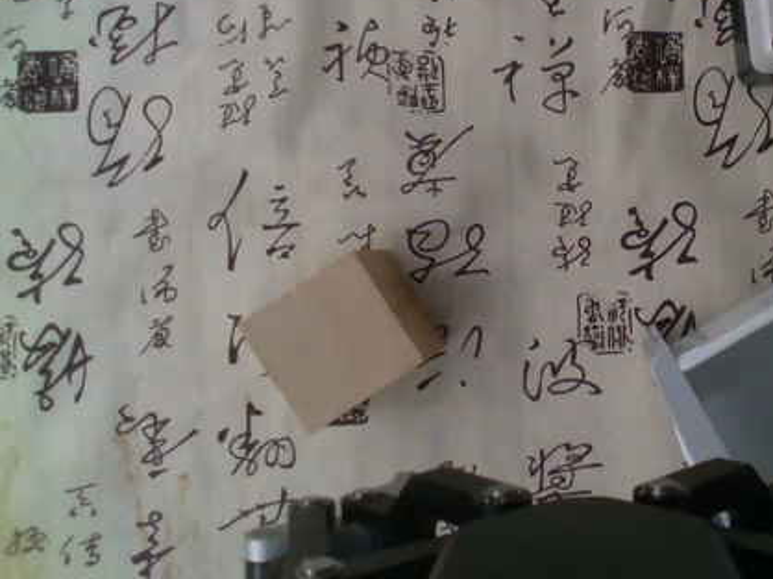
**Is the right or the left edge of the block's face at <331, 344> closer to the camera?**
Right

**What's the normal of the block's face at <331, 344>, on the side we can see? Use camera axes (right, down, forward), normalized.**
x=-0.17, y=0.09, z=-0.98

